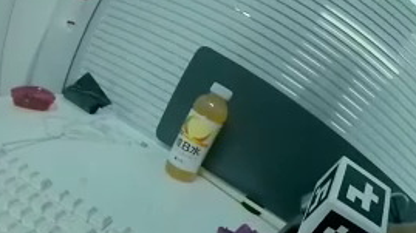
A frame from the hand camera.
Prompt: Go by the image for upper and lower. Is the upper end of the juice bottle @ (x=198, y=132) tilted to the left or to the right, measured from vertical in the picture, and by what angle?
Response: To the right by 28 degrees.

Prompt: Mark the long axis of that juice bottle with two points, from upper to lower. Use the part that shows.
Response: (x=224, y=87) and (x=176, y=178)

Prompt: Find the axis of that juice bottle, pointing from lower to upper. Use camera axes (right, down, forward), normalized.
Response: (0.48, -0.87, -0.06)

